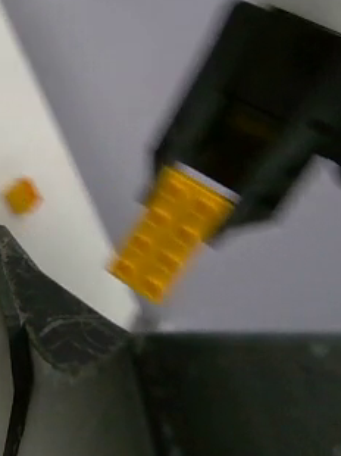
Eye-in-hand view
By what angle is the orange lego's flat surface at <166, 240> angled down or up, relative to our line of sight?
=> down by 11°
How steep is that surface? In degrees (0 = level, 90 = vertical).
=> 86°
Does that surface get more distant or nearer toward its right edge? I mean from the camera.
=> nearer
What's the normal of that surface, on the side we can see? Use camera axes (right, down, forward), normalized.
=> x=-0.19, y=0.17, z=-0.97
